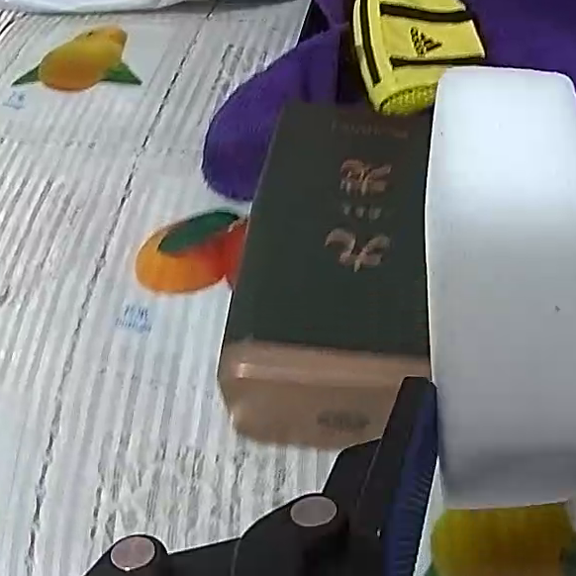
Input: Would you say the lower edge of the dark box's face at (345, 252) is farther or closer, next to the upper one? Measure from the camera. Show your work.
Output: Normal (right, down, forward): x=-0.04, y=-0.54, z=-0.84
Result: closer
